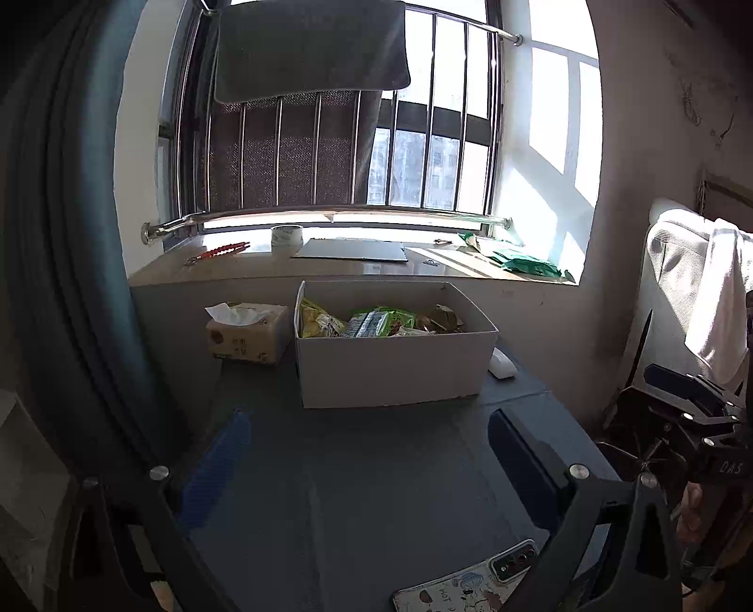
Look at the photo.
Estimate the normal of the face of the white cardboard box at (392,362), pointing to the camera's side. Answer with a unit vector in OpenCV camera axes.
[0.18, 0.42, -0.89]
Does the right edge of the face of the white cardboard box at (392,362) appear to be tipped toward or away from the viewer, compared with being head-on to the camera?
away from the viewer
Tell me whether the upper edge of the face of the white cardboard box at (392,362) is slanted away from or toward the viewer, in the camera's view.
toward the viewer
